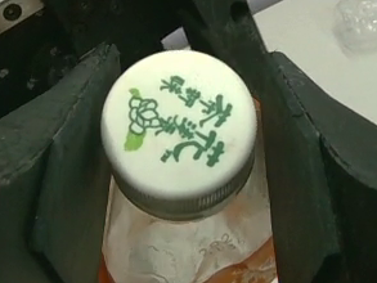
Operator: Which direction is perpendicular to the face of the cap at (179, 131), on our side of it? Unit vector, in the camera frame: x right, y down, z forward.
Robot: x=-0.07, y=-0.31, z=-0.95
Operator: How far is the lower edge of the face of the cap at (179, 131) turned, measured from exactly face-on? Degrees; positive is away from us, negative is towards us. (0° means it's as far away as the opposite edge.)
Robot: -19
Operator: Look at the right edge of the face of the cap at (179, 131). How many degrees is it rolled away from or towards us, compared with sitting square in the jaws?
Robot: Towards by 3°.
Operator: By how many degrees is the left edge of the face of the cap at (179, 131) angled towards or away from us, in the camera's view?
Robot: Away by 5°.
